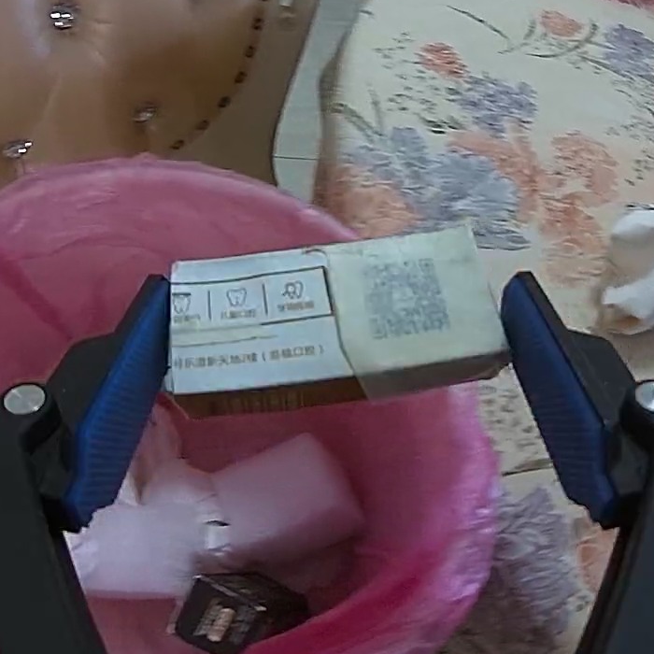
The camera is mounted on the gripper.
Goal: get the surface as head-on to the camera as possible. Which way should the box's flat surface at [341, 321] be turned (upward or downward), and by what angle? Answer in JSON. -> {"turn": "down", "degrees": 22}
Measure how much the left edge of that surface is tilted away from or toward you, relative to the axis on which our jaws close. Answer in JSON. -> {"direction": "away", "degrees": 1}
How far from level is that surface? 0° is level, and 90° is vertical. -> 13°
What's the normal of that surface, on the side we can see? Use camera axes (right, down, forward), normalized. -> x=-0.02, y=-0.37, z=-0.93
